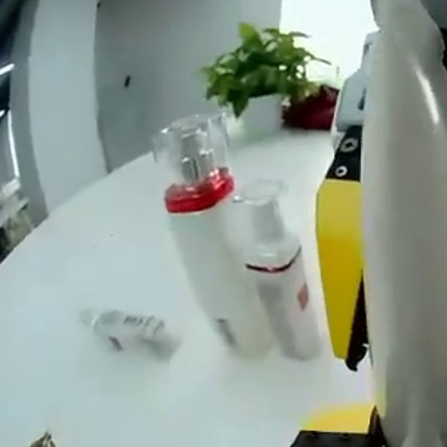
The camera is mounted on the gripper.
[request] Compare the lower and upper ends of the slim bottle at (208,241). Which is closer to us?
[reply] upper
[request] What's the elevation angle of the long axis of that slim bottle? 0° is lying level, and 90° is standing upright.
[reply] 85°
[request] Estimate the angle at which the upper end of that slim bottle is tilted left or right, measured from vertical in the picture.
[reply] left by 15°
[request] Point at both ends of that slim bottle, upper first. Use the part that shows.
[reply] (185,118) and (251,360)
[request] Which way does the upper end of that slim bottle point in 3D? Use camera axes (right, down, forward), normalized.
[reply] [-0.25, -0.91, -0.32]
